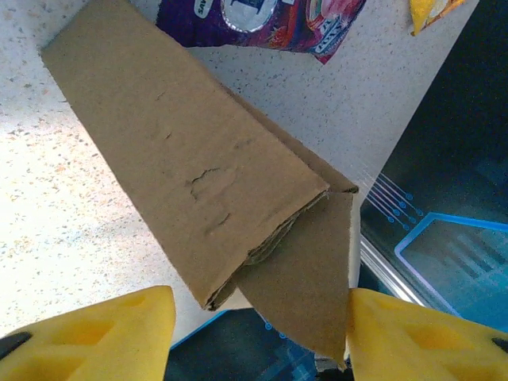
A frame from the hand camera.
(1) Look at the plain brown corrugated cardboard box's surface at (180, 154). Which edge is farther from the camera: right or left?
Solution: the left edge
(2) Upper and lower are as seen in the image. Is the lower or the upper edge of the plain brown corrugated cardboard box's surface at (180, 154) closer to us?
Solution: the lower edge
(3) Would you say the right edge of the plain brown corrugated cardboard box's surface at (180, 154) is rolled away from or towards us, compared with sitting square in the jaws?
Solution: towards
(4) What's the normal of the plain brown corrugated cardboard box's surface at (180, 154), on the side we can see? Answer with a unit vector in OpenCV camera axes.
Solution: [-0.33, -0.28, -0.90]
